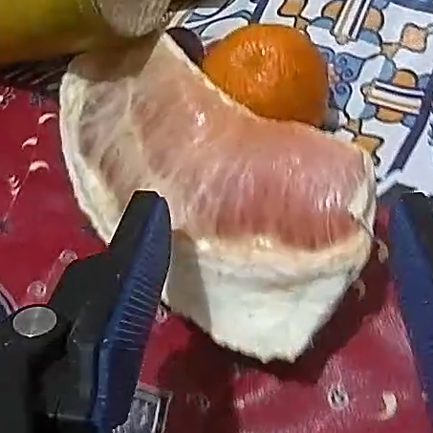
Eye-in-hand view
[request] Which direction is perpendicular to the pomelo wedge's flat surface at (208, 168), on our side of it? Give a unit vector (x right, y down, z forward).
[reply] (-0.52, -0.32, -0.79)
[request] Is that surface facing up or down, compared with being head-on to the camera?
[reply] up
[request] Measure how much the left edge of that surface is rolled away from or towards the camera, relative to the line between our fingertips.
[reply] away from the camera by 27°
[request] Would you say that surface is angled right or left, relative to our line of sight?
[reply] left
